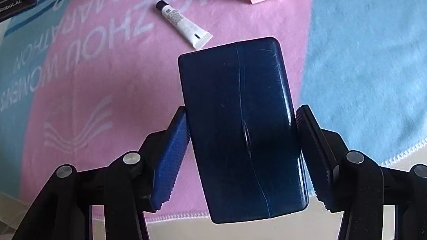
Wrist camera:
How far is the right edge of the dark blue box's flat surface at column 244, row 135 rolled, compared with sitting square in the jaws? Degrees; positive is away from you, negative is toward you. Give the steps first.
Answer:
Normal (right, down, forward): x=-0.19, y=0.11, z=-0.97
Line between the fingertips: x=0.99, y=0.02, z=-0.11
Result: -5
